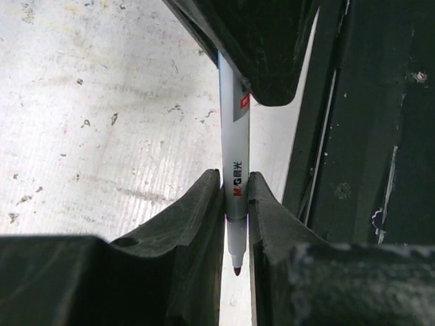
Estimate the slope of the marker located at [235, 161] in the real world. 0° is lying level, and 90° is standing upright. 32°
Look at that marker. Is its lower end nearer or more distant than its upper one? more distant
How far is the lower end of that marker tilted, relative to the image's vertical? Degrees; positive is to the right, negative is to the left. 1
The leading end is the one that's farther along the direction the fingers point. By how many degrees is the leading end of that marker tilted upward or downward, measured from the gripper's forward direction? 64° up
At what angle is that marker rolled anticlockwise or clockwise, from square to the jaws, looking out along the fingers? 0°
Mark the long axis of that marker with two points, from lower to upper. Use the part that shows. [237, 275] and [233, 51]
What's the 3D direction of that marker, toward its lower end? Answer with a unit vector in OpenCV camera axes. (0.04, 0.88, 0.47)
